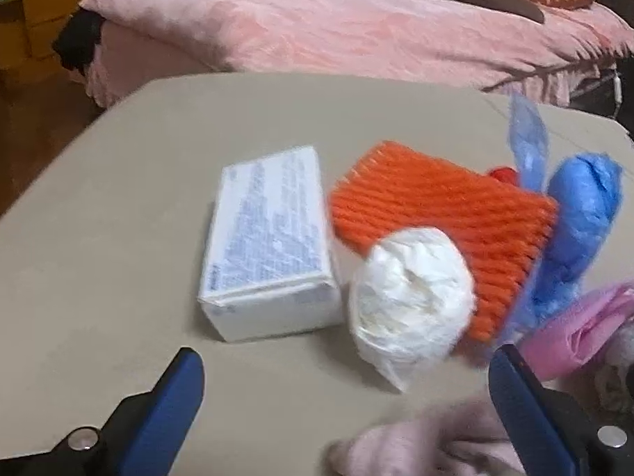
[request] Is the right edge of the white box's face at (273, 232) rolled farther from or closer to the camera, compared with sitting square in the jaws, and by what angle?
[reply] closer by 10 deg
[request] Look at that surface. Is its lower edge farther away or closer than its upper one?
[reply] closer
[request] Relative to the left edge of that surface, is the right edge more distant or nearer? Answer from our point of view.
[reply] nearer
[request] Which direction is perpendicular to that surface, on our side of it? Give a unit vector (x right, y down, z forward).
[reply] x=-0.21, y=-0.72, z=-0.66
